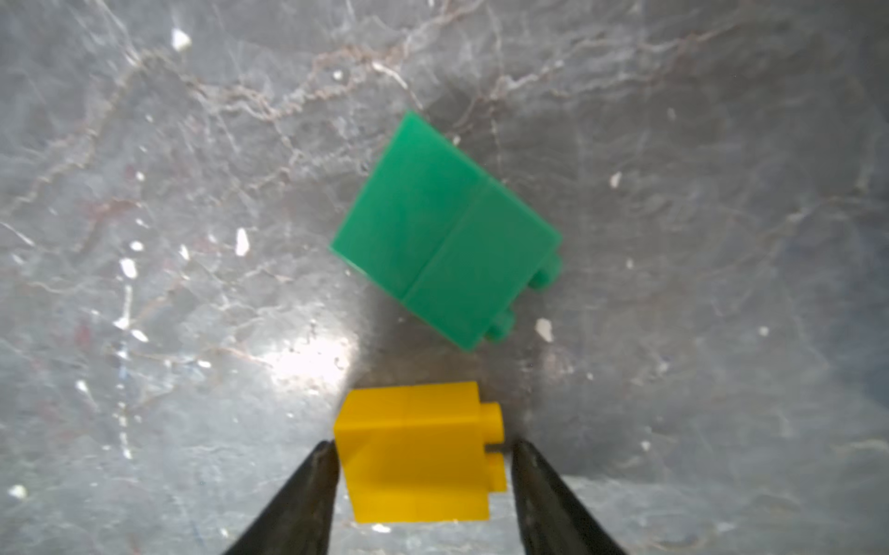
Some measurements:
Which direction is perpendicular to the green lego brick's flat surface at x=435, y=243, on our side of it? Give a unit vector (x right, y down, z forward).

[-0.04, 0.29, -0.96]

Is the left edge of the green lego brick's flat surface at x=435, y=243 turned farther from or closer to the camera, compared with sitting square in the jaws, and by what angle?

5° farther from the camera

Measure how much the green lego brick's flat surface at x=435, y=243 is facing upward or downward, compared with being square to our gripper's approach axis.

10° upward

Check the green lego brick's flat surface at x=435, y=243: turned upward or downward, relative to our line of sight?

Downward

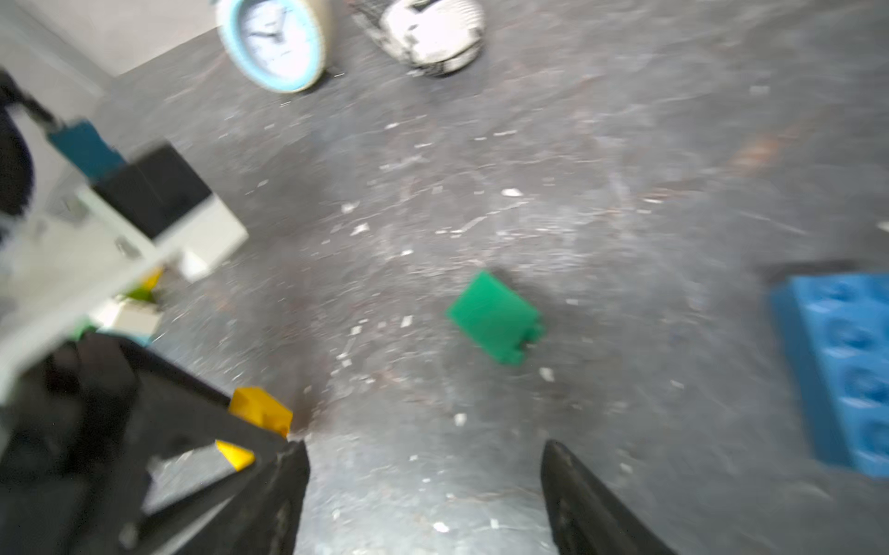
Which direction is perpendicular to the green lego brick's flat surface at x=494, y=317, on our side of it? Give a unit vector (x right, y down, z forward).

[-0.31, -0.35, -0.88]

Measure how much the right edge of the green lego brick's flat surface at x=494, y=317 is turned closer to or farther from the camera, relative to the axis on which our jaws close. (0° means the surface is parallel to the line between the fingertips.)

21° closer to the camera

